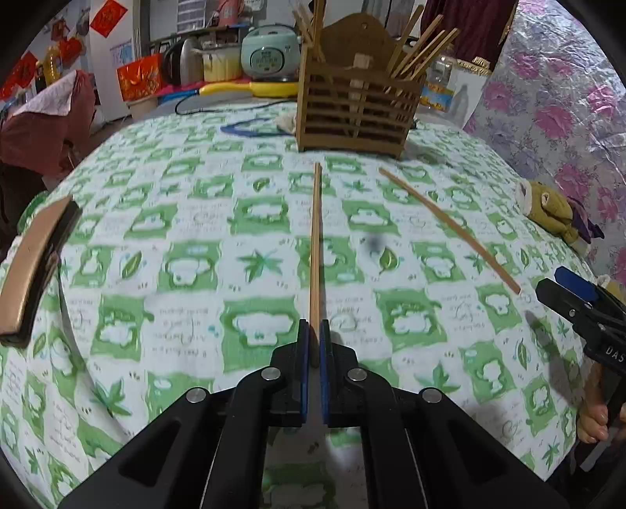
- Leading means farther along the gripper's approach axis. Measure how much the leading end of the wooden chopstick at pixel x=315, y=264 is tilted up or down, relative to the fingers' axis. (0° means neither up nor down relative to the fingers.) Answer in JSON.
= {"direction": "up", "degrees": 35}
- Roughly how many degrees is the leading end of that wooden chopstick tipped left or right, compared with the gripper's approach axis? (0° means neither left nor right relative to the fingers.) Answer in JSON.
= {"direction": "right", "degrees": 2}
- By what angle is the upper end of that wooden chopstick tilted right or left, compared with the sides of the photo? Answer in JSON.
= {"direction": "right", "degrees": 1}
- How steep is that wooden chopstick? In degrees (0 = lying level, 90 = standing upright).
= 1°
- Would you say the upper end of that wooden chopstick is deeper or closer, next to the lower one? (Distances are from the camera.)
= deeper
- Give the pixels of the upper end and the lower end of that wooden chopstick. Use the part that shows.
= x=317, y=162 and x=313, y=367
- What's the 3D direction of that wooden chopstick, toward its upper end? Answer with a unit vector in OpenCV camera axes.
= [0.02, -0.73, 0.68]
